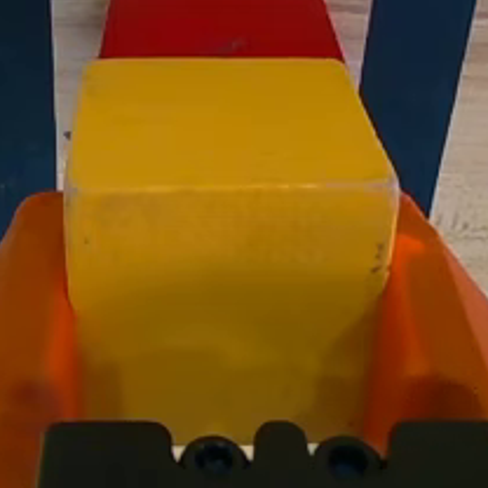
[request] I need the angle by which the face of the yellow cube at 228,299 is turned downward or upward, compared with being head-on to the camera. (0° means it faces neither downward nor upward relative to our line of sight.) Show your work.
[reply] Normal (right, down, forward): [0.08, 0.52, -0.85]
Result: 35 degrees down.
